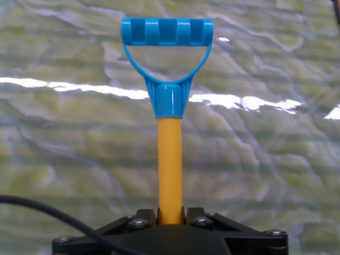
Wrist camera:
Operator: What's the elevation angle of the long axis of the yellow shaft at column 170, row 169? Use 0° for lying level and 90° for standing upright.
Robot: 20 degrees
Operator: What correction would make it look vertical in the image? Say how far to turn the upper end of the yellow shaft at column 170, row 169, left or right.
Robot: turn it right by 1 degree
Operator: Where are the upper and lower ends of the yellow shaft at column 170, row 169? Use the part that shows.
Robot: column 169, row 117 and column 171, row 224
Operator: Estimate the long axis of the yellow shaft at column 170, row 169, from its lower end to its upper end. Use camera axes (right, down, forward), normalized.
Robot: [-0.02, -1.00, 0.07]
